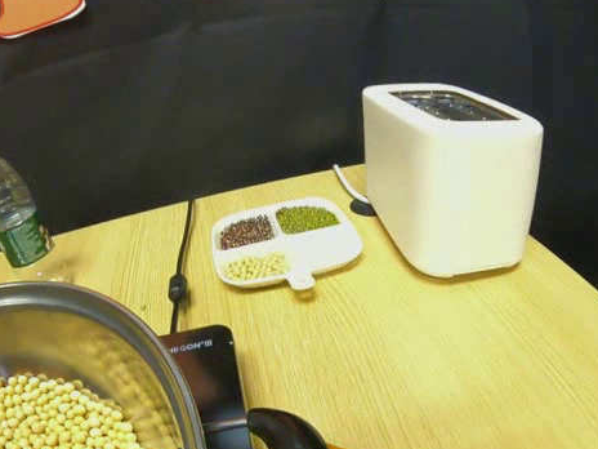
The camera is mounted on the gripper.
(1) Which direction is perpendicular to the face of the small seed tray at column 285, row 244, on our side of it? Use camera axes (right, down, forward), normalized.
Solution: [-0.18, -0.83, -0.53]
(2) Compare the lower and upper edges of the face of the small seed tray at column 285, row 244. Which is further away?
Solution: Upper
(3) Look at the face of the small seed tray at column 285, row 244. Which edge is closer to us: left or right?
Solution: Right
